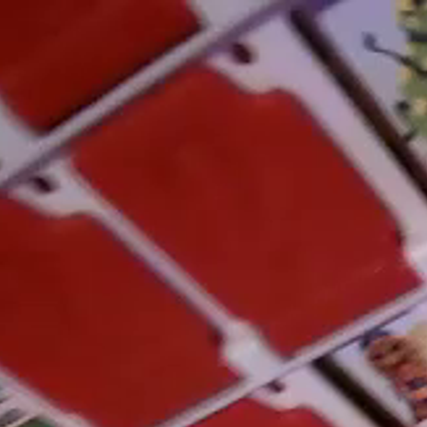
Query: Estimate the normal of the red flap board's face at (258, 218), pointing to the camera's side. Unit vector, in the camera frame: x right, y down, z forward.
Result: (-0.12, 0.49, -0.87)
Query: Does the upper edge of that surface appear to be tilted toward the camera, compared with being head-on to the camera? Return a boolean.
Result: true
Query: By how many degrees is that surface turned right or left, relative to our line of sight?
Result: 6 deg left
